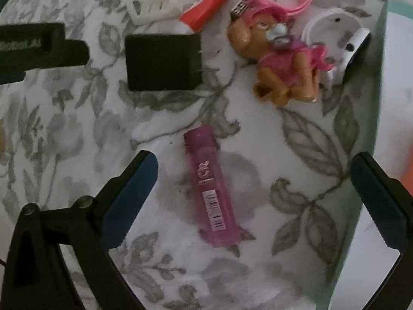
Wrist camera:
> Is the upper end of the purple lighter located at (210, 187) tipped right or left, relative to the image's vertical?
Left
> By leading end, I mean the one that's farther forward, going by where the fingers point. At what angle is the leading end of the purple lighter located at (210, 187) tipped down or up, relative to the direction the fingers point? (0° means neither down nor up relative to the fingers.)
51° up
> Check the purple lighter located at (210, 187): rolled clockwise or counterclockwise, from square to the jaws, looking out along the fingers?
Counterclockwise
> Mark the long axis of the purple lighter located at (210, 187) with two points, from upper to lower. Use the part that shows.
(198, 126) and (225, 246)
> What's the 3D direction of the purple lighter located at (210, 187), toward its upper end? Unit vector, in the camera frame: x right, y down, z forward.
(-0.18, -0.97, 0.15)
